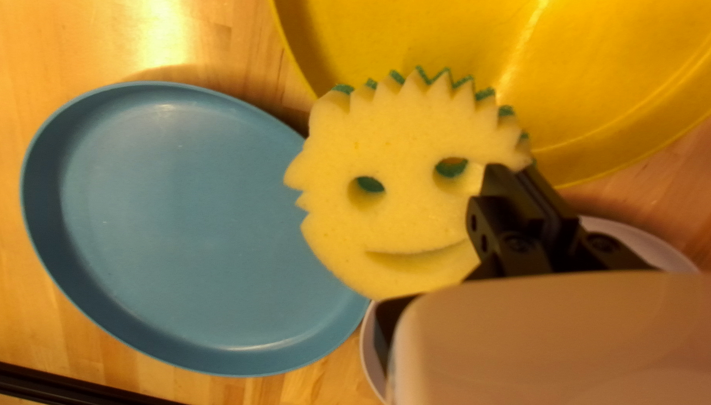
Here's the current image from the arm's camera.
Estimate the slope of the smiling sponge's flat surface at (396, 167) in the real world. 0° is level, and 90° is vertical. 5 degrees
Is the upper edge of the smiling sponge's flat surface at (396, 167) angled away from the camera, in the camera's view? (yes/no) no
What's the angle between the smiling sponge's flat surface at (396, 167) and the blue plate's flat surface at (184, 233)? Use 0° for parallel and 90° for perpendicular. 5 degrees
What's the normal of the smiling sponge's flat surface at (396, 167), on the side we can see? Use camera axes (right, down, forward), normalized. [-0.05, 0.41, -0.91]
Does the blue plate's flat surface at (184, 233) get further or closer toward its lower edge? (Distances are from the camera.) further
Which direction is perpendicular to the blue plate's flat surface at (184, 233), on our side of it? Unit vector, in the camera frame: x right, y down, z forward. [-0.07, 0.48, -0.88]
